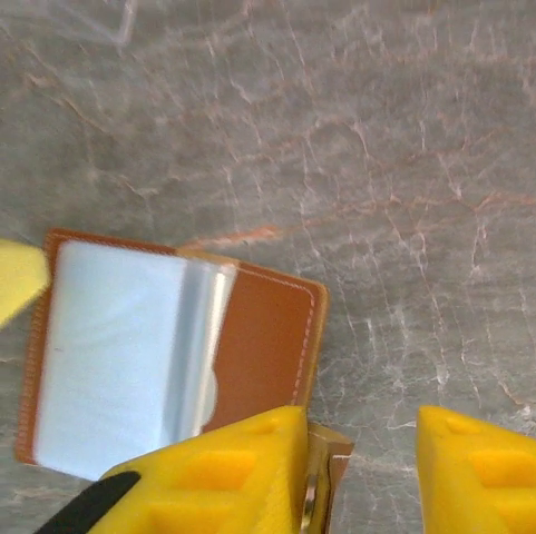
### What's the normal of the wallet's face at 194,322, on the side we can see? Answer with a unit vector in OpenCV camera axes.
x=-0.30, y=0.02, z=-0.95

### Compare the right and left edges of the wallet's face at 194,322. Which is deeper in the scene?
Left

